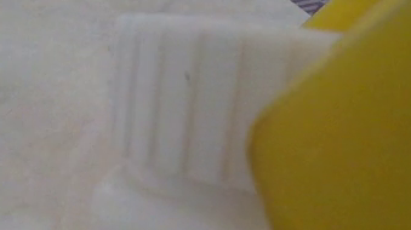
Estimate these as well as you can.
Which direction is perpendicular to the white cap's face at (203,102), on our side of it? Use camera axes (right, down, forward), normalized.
x=-0.56, y=0.10, z=-0.82
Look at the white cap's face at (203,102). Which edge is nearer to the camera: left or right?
right
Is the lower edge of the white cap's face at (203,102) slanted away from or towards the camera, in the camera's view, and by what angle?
away by 6°
